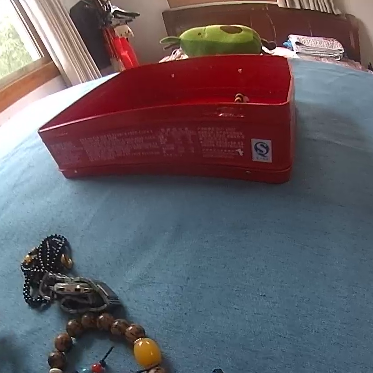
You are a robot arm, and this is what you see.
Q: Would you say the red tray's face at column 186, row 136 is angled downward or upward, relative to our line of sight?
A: Down.
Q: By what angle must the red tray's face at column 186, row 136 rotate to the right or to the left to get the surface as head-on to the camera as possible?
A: Turn it right by 20 deg.
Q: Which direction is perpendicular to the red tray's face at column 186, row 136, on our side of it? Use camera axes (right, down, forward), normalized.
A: (-0.32, 0.58, -0.75)
